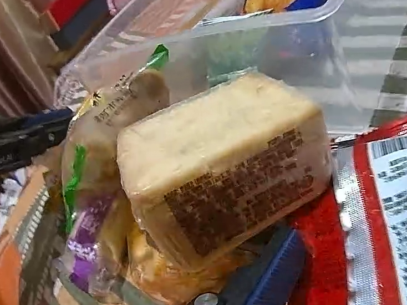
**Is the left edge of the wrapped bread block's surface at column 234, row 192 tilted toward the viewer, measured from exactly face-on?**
Yep.

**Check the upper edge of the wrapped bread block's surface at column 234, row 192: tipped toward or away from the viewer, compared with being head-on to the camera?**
Toward.

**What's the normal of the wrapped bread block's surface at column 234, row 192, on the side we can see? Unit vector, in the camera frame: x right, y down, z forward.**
(0.25, 0.36, -0.90)

